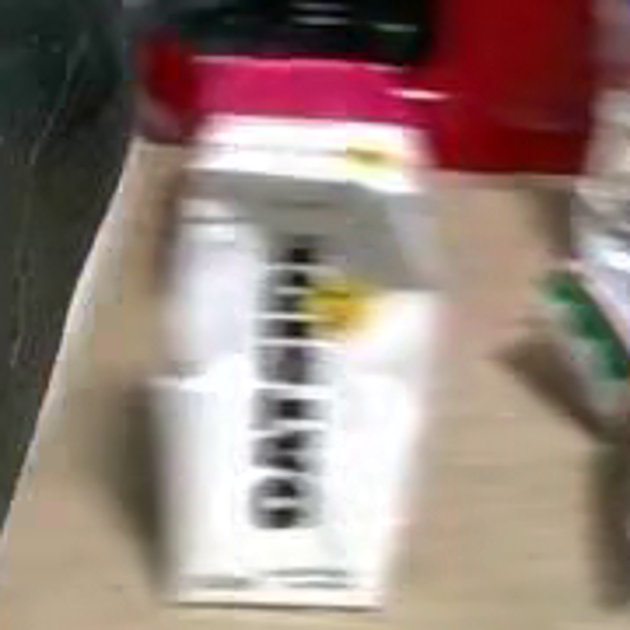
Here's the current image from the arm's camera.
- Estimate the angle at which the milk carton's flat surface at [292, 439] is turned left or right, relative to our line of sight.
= 2 deg right
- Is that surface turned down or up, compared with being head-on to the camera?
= down
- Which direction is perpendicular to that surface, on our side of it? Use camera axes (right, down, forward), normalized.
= (0.04, 0.28, -0.96)
